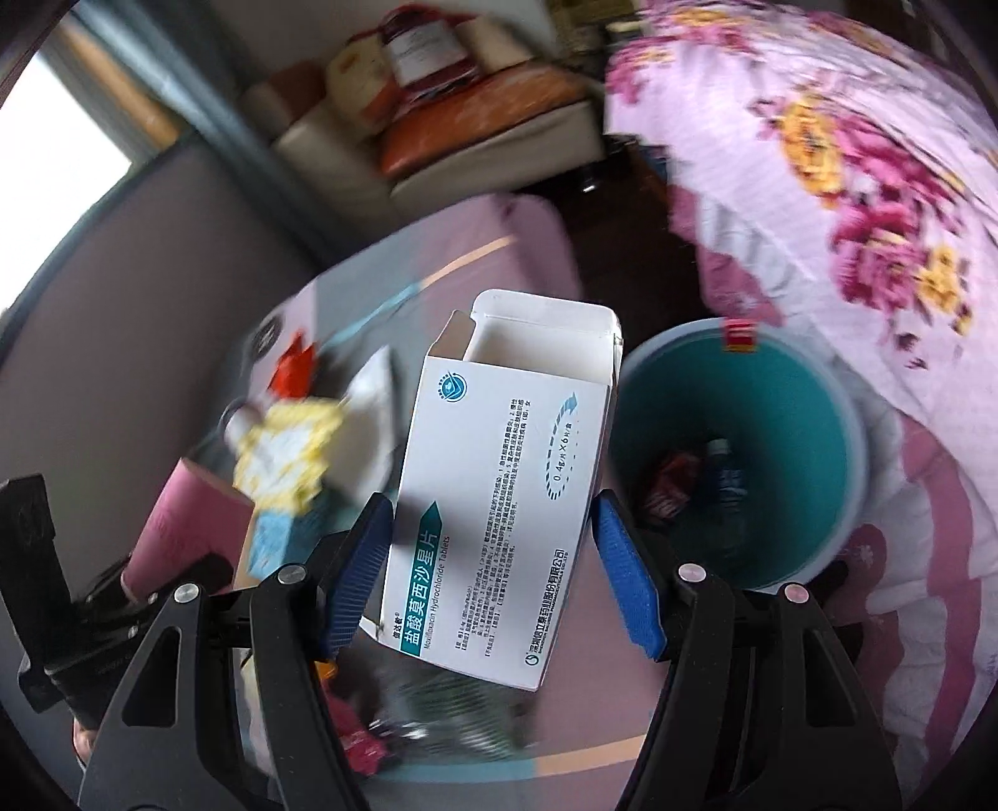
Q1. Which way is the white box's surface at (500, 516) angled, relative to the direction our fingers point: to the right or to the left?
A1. to the left

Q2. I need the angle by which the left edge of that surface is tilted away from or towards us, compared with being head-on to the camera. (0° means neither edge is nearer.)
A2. 8 deg away from us

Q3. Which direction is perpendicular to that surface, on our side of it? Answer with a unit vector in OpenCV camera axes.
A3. x=-0.15, y=-0.12, z=-0.98

